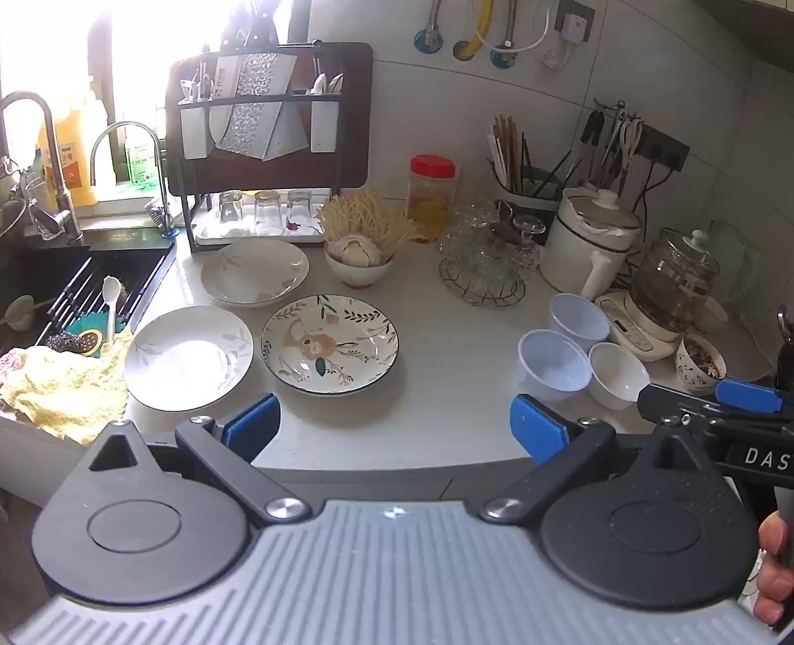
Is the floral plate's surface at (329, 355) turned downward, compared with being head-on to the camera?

Nope

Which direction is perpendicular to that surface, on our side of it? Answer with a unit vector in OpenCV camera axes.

[0.13, -0.73, -0.67]

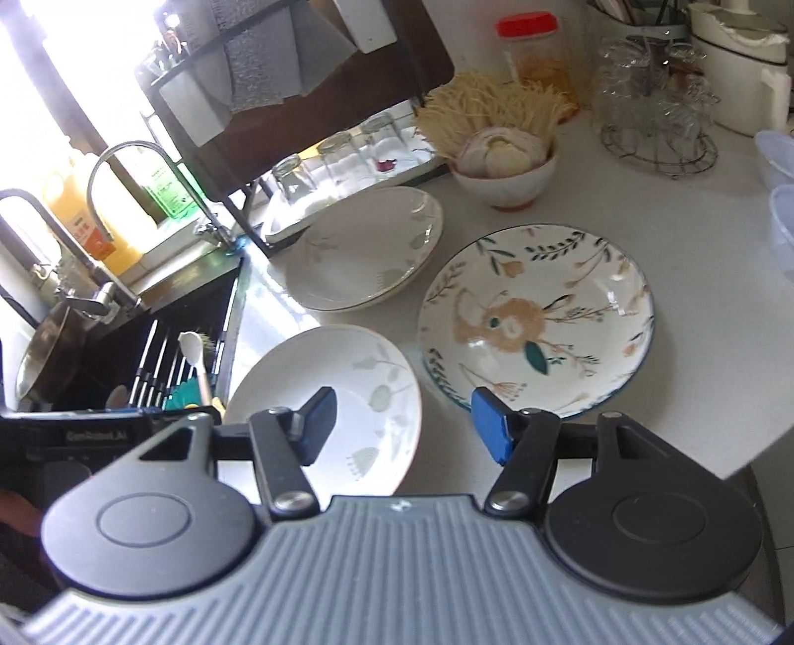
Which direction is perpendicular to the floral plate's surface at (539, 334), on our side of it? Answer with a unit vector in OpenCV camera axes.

[-0.37, -0.56, -0.74]

